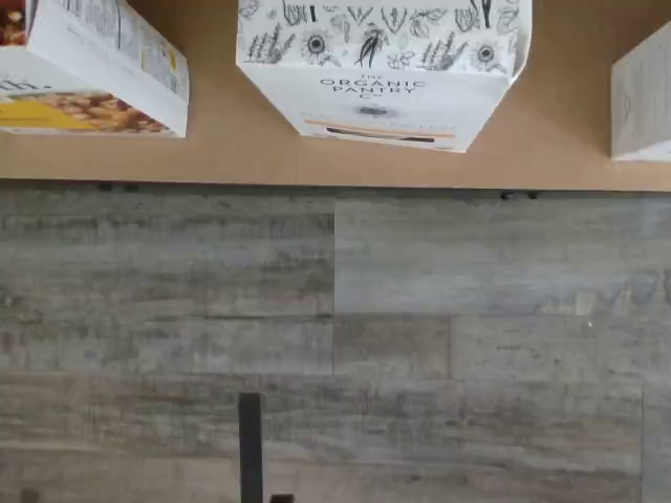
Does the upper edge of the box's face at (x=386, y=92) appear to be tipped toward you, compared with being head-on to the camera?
Yes
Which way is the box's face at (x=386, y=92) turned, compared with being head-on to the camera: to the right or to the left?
Left
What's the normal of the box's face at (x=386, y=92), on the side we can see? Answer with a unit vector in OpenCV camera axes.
[-0.08, 1.00, -0.03]
